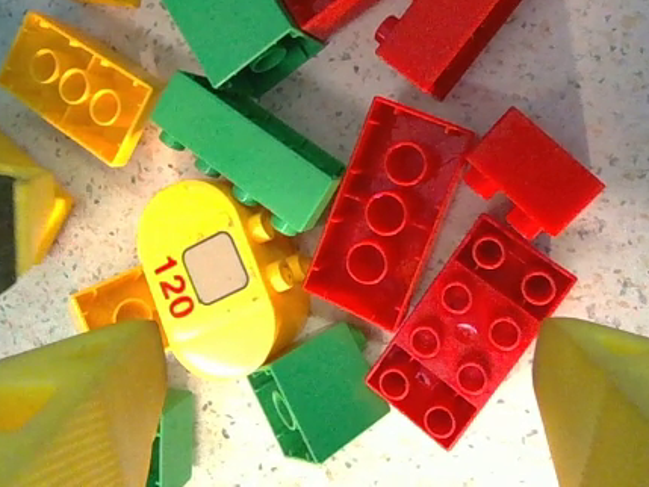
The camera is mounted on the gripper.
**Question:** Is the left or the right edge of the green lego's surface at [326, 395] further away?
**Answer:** The right edge

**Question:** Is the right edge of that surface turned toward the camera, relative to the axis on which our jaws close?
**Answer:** No

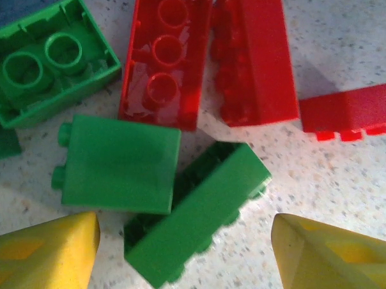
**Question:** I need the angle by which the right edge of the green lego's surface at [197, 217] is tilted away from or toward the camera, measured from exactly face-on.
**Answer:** Away from the camera by 16°

